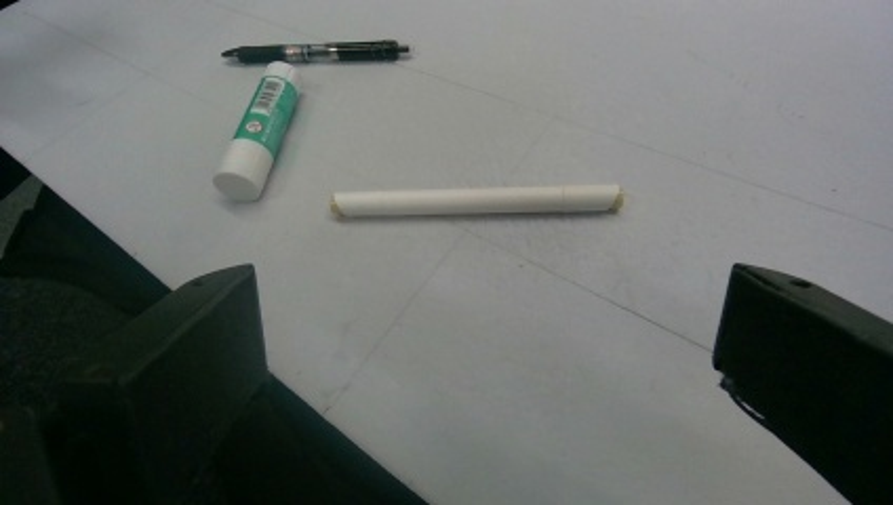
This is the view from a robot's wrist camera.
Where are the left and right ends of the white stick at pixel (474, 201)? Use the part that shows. (331, 206) and (622, 197)
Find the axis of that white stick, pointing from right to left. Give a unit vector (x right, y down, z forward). x=-0.99, y=0.01, z=0.16
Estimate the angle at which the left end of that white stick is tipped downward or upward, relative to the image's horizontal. 2° downward
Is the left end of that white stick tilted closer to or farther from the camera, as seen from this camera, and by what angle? 7° farther from the camera
